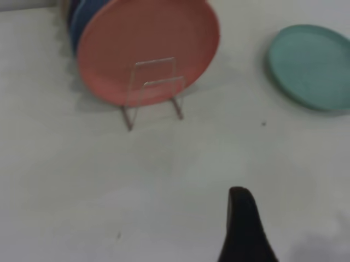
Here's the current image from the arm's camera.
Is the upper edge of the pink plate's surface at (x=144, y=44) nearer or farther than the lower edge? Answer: nearer
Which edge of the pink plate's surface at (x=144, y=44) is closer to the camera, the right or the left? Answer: the left edge
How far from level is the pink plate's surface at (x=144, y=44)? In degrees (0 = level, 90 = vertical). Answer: 86 deg
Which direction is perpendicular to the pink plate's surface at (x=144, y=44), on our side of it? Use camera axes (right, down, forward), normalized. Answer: [0.33, 0.80, -0.51]
